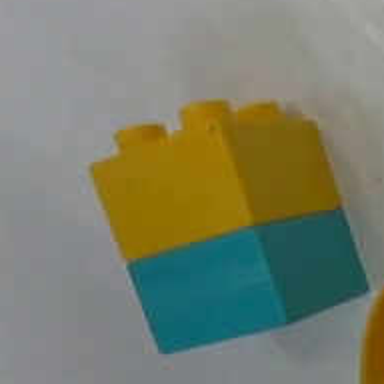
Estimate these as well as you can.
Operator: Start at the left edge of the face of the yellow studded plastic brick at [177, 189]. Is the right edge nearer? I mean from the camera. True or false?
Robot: true
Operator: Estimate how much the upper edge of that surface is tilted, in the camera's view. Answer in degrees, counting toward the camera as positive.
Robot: 5
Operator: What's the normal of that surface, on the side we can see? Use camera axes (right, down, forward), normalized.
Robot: x=-0.63, y=0.07, z=-0.77
